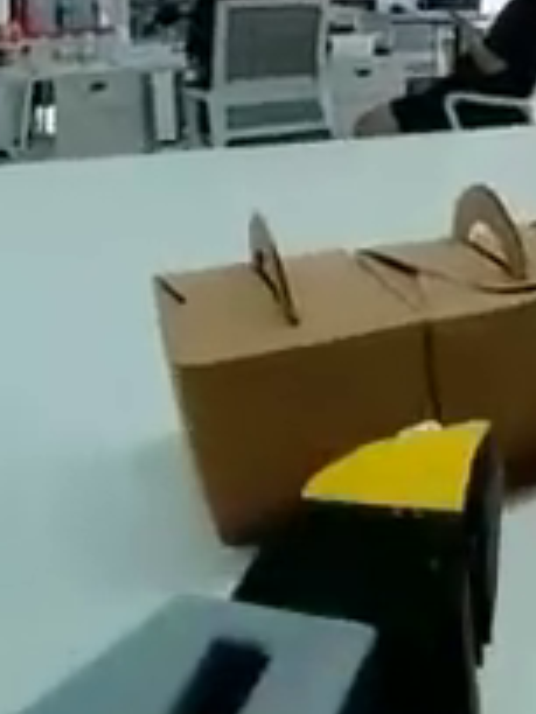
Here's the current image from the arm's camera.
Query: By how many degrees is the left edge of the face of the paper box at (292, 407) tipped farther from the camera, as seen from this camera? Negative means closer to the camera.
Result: -15
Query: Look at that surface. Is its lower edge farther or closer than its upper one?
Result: farther
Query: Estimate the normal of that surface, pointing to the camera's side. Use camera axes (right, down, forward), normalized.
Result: (0.20, 0.42, -0.89)
